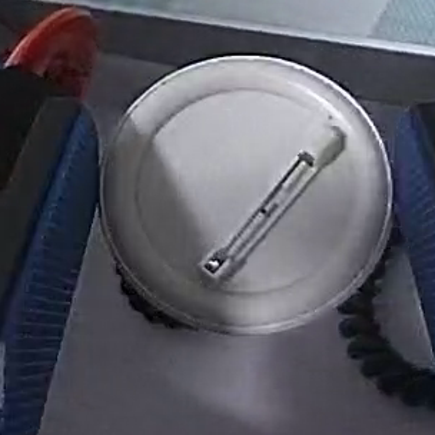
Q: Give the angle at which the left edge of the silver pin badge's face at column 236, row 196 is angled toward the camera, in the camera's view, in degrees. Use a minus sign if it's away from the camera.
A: -3
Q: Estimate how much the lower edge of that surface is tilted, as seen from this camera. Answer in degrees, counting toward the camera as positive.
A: 13
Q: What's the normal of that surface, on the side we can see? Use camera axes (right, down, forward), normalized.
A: (-0.07, -0.20, -0.98)
